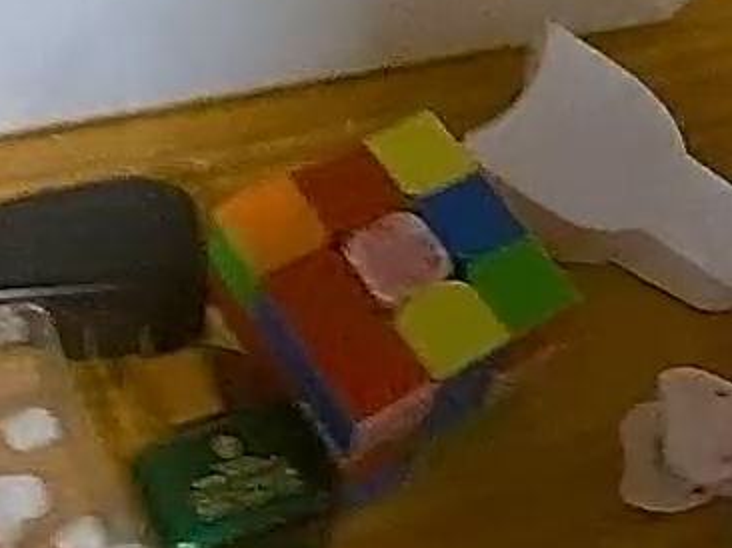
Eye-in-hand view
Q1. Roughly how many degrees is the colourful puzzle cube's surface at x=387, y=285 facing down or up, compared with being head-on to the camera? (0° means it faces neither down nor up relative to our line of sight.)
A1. Up by 29 deg

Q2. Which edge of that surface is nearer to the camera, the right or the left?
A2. The left edge

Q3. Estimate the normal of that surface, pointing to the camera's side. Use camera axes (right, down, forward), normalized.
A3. (0.12, -0.49, -0.86)

